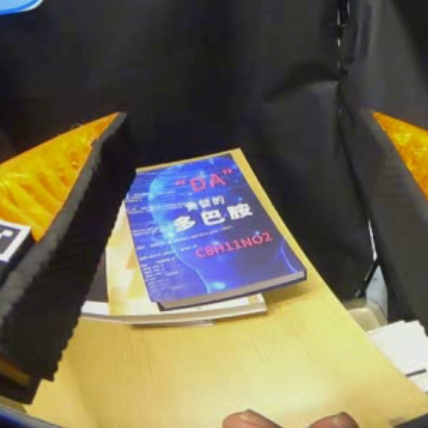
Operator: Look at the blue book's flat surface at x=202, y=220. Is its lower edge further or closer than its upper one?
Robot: closer
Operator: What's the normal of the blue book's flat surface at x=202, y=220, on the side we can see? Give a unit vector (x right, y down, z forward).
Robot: x=-0.18, y=-0.60, z=-0.78
